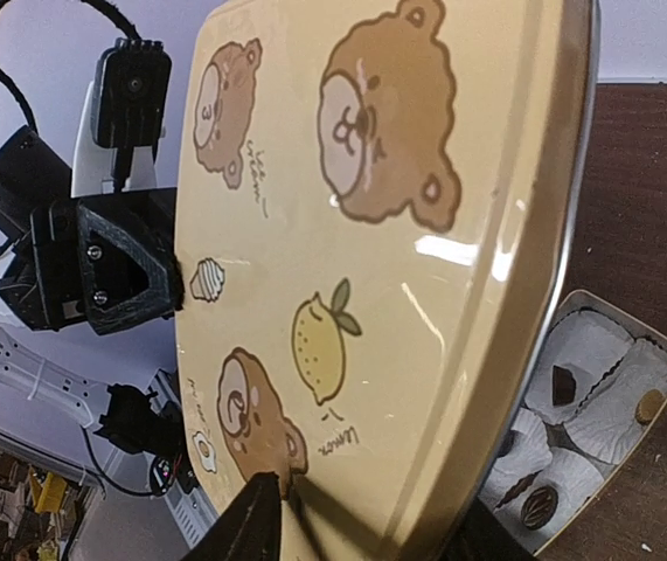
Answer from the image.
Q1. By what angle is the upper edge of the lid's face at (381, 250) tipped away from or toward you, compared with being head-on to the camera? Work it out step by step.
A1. Normal (right, down, forward): [-0.72, 0.06, -0.69]
Result: 0°

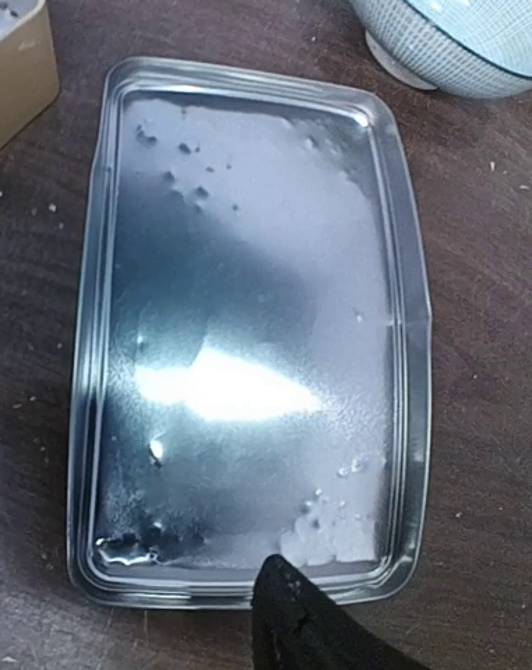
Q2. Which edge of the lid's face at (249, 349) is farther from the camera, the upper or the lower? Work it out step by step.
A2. Normal (right, down, forward): [0.32, -0.16, -0.93]
Result: upper

